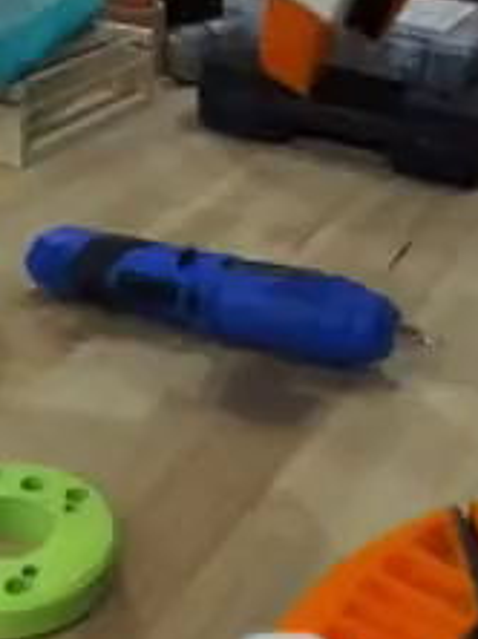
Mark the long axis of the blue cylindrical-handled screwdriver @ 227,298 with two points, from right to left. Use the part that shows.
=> 424,343 and 27,253
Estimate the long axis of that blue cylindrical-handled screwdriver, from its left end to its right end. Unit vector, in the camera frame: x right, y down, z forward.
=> x=0.94, y=0.21, z=-0.28
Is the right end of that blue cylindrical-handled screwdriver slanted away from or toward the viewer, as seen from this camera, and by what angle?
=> 18 degrees toward
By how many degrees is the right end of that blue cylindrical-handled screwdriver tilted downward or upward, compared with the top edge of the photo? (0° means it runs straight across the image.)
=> 13 degrees down
